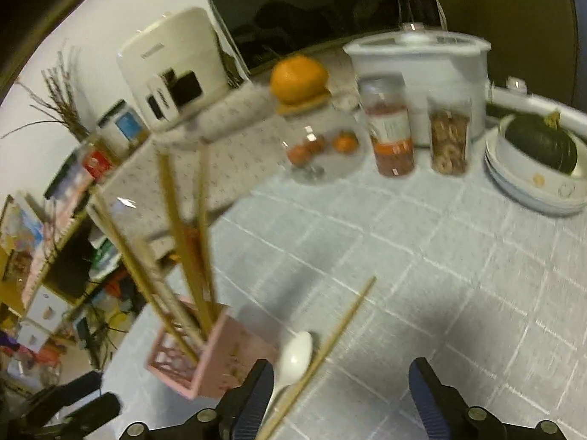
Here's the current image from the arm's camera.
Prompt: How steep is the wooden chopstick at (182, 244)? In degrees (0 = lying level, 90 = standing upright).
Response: 63°

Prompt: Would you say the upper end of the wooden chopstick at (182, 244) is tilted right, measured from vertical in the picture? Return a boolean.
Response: False

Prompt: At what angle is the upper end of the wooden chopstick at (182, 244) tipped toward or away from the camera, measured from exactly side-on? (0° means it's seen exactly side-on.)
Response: 29° toward the camera

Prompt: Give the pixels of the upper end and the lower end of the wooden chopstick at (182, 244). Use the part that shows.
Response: (162, 151) and (214, 334)

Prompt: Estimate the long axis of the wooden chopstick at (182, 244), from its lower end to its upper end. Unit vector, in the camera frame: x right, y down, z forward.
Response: (-0.04, -0.91, -0.42)

